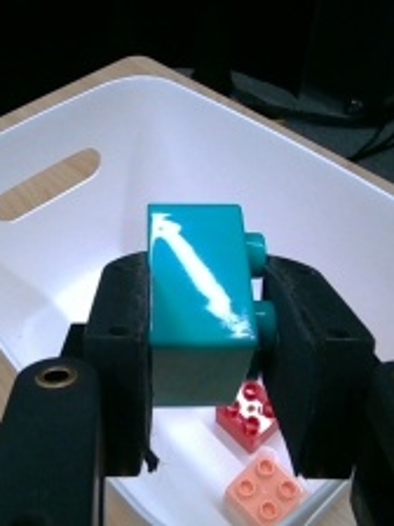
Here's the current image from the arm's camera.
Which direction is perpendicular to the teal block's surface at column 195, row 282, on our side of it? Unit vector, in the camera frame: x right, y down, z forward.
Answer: (0.01, -0.62, -0.79)
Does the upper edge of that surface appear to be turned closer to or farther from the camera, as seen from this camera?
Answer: farther
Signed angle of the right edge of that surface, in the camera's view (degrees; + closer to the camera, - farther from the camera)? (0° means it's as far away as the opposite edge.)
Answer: -1
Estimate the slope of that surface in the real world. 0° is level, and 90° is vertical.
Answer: 5 degrees
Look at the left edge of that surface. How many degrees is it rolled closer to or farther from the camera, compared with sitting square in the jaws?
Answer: 3 degrees farther
